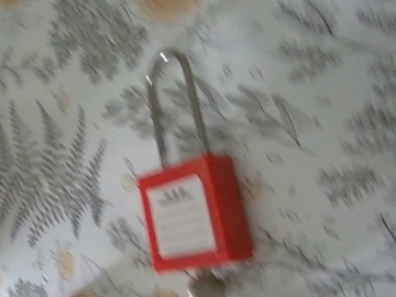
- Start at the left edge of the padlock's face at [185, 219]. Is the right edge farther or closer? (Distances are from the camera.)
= closer
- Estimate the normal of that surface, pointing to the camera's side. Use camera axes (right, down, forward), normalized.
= (-0.52, -0.10, -0.85)
